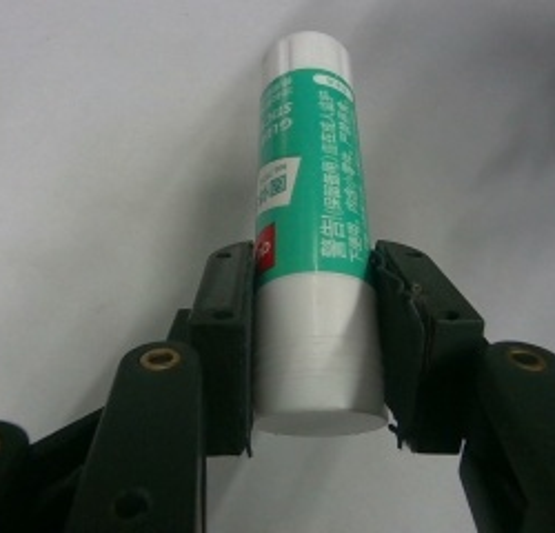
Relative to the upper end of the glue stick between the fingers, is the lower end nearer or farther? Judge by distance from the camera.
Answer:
nearer
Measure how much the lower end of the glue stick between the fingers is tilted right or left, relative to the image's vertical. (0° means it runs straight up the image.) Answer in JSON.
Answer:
{"direction": "right", "degrees": 1}
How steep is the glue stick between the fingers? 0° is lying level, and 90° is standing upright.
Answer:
3 degrees
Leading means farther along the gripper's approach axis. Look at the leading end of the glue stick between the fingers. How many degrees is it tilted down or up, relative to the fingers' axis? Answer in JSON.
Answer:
{"direction": "up", "degrees": 47}
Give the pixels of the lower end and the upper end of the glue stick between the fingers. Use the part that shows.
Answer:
(x=315, y=434) and (x=309, y=31)
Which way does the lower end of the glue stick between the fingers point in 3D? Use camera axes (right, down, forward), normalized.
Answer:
x=-0.02, y=0.90, z=-0.43
